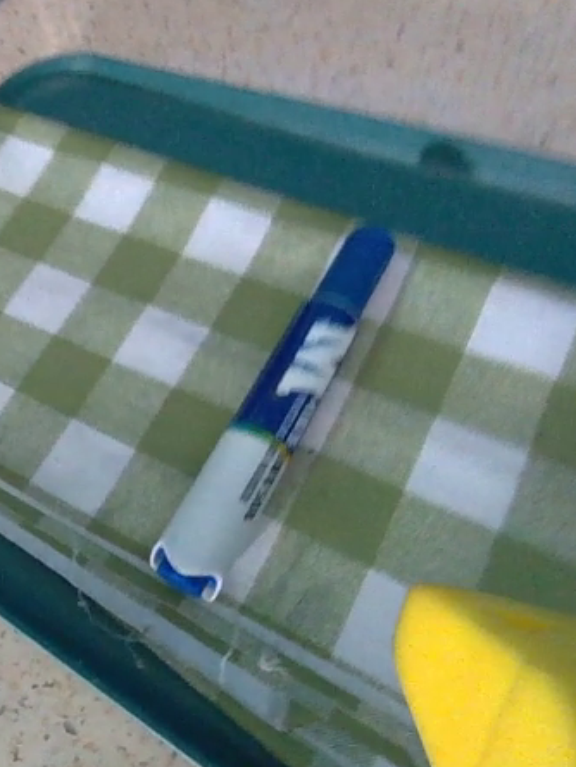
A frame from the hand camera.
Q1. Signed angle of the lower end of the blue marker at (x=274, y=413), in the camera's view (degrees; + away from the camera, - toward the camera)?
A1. -30

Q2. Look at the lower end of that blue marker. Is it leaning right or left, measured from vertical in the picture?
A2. Left

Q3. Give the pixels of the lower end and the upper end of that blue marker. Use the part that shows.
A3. (x=175, y=588) and (x=378, y=228)

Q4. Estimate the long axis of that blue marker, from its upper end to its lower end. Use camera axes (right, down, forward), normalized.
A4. (-0.41, 0.76, -0.51)

